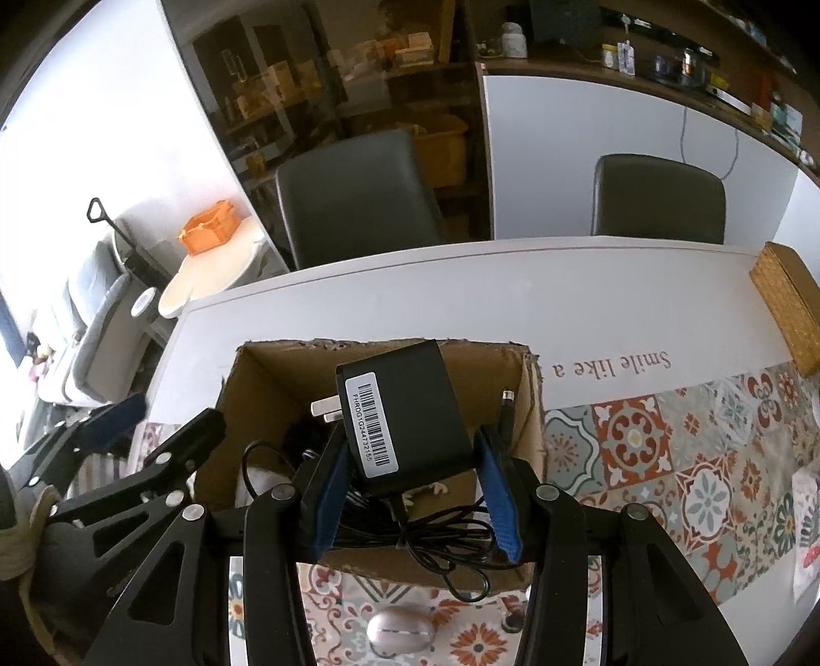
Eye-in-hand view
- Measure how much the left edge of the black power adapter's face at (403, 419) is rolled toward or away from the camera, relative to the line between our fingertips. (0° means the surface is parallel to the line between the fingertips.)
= away from the camera by 6°
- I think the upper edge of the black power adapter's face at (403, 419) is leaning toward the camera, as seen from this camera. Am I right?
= no
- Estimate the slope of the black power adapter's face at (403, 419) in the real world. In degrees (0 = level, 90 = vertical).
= 9°
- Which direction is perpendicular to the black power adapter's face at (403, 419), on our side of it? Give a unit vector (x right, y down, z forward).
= x=-0.12, y=-0.48, z=-0.87
